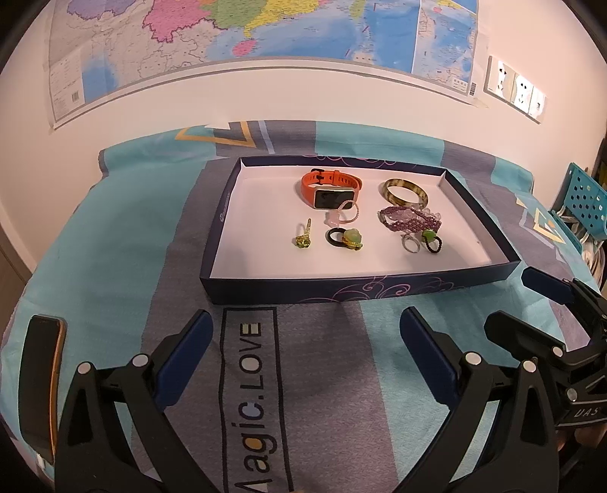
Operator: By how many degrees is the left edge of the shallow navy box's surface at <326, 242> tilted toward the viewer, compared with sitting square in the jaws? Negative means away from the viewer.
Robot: 2
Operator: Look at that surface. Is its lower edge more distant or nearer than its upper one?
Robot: nearer
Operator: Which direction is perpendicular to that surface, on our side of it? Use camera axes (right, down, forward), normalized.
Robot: (0.05, -0.68, -0.73)
